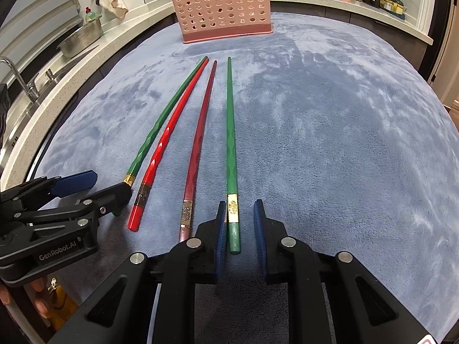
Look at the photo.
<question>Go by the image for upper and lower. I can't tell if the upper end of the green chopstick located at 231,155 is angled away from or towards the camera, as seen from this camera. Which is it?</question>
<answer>away</answer>
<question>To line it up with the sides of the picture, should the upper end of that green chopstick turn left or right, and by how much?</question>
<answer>turn it 2° right</answer>
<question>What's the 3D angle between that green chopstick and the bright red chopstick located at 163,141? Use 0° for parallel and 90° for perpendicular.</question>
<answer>12°</answer>
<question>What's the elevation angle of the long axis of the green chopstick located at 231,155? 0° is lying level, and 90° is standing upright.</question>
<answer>0°</answer>
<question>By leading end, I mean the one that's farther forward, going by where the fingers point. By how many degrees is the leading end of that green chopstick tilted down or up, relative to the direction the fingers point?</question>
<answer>42° up</answer>
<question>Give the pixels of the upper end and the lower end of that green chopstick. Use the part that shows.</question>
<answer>229,57 and 235,254</answer>
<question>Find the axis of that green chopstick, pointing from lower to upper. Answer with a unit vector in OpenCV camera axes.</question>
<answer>[-0.02, -0.87, 0.50]</answer>
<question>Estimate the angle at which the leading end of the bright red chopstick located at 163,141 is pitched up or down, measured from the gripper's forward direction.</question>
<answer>44° up</answer>
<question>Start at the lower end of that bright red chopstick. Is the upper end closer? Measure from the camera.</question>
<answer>no</answer>
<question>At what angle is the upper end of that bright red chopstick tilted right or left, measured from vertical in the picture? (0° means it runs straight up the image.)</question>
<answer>24° right</answer>
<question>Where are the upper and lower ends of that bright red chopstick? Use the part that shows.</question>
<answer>208,58 and 132,231</answer>
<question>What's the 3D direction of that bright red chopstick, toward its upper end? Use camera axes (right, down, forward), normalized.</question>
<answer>[0.17, -0.88, 0.45]</answer>
